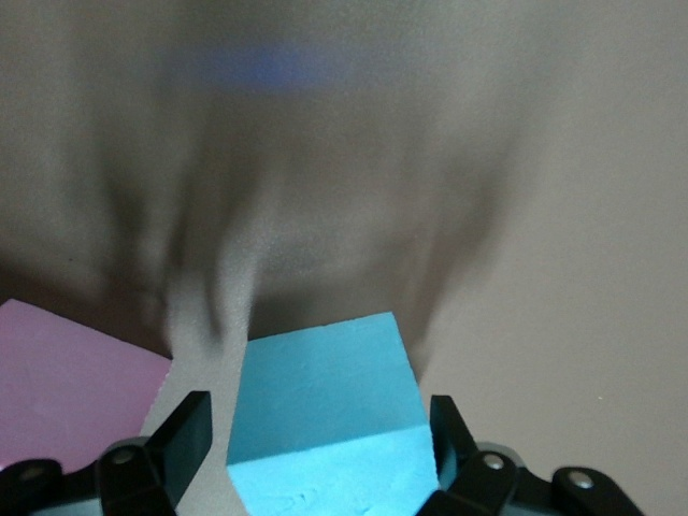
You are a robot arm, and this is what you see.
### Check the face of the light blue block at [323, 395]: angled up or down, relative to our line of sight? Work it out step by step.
Normal (right, down, forward): (-0.15, -0.87, -0.46)
Result: up

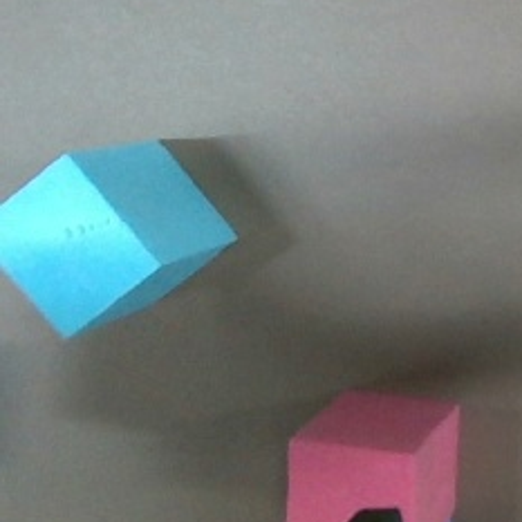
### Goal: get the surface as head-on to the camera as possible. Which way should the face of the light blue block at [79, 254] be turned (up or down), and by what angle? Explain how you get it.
Normal (right, down, forward): (-0.49, 0.24, -0.84)
Result: turn it up by 17°

